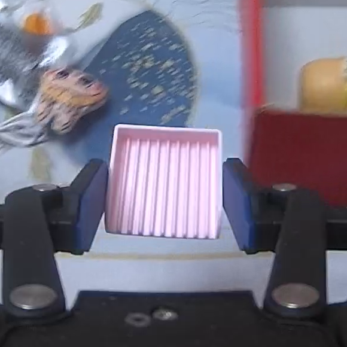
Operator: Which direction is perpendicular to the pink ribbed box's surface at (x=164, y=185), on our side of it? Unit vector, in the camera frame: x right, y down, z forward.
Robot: (0.05, -0.42, -0.91)
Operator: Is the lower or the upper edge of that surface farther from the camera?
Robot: upper
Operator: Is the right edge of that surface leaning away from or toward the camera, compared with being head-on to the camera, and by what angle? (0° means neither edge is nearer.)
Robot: 2° away
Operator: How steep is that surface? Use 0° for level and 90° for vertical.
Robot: 8°
